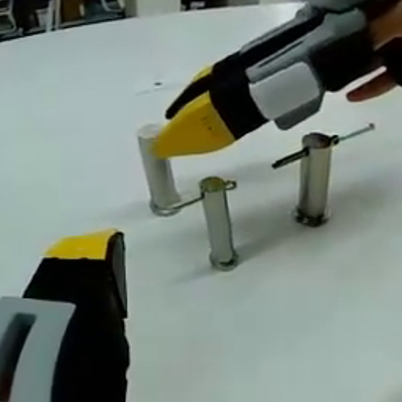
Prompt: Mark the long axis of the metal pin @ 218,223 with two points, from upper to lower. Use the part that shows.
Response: 211,176 and 226,269

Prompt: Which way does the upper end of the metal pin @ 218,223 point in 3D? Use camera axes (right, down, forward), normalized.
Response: (-0.12, -0.75, -0.65)

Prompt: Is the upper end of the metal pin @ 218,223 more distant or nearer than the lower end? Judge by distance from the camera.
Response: Nearer.

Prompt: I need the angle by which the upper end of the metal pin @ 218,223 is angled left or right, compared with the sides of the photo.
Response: Left by 9 degrees.

